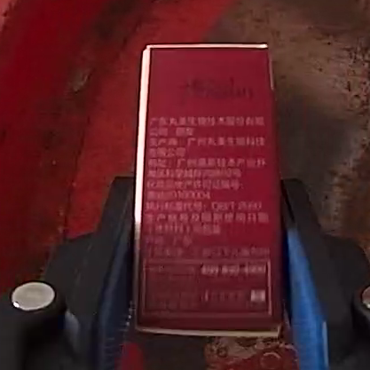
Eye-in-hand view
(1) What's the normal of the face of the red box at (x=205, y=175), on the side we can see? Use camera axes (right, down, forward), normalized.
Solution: (-0.01, -0.27, -0.96)
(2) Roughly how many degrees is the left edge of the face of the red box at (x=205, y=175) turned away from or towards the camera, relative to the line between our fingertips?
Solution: 0°
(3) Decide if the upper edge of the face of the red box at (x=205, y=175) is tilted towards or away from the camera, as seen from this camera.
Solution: away
